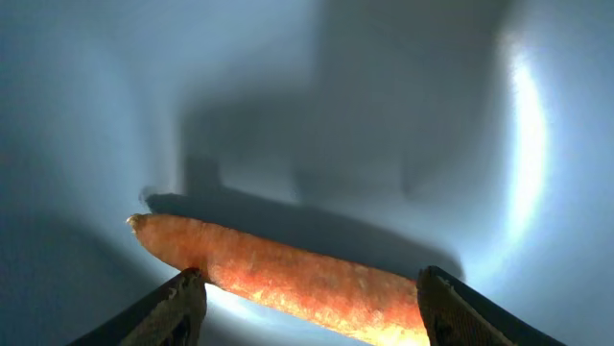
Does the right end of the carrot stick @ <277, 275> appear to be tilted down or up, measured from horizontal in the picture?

down

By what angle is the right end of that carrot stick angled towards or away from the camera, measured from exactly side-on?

away by 4 deg

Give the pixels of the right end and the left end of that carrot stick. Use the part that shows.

<431, 326> and <126, 223>

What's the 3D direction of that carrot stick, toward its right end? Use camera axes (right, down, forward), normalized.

x=0.94, y=0.33, z=0.03

